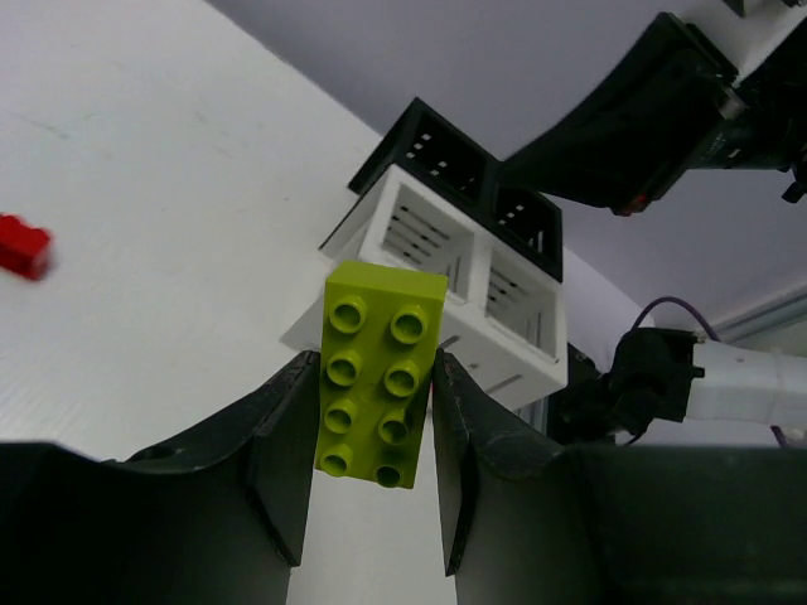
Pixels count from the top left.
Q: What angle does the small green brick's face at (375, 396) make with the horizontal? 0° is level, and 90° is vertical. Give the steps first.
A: Normal (right, down, forward): x=-0.09, y=0.32, z=-0.95
Up: x=0.56, y=-0.47, z=-0.69
Result: 63°
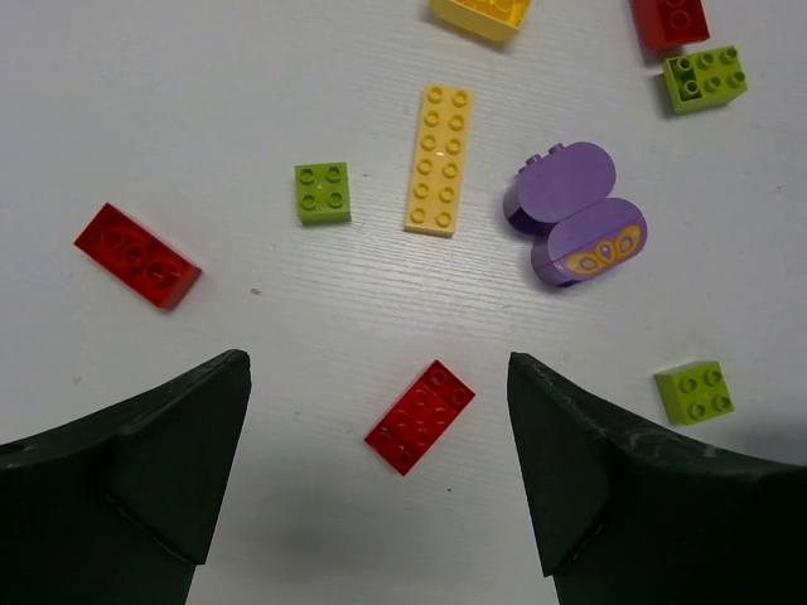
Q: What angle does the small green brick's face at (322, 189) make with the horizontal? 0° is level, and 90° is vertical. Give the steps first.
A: Normal (right, down, forward): x=0.07, y=-0.09, z=-0.99
Up: x=0.06, y=-0.11, z=-0.99
Result: 1°
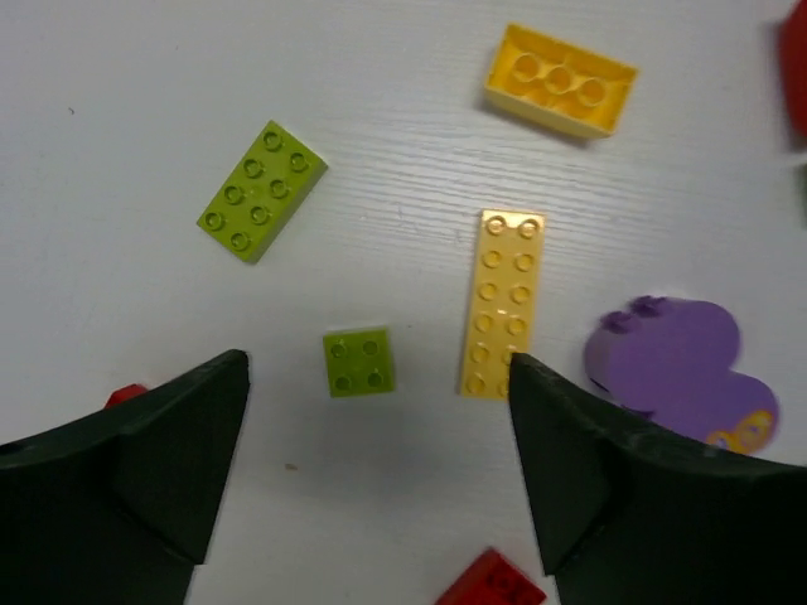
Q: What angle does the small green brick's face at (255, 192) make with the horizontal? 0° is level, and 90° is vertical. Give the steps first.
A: Normal (right, down, forward): x=-0.10, y=0.08, z=-0.99
Up: x=-0.05, y=0.07, z=-1.00
Result: 3°
